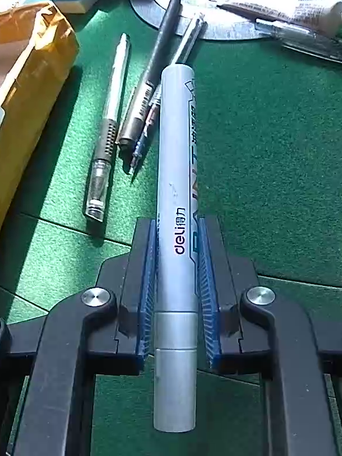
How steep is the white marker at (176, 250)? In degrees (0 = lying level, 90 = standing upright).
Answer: 3 deg
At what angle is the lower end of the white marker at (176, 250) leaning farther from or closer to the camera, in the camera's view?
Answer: closer by 18 deg
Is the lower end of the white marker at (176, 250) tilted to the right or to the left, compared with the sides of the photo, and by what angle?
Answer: left by 1 deg
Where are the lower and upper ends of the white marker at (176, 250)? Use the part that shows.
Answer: (173, 432) and (178, 64)
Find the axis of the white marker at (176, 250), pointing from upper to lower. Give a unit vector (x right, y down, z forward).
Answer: x=-0.02, y=0.96, z=-0.29
